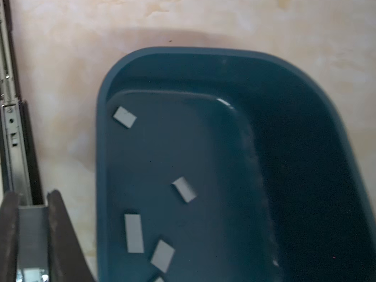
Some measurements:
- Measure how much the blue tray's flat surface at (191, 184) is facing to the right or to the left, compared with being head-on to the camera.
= Right by 29°
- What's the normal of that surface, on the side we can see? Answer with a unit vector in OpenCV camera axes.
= [0.49, -0.08, -0.87]
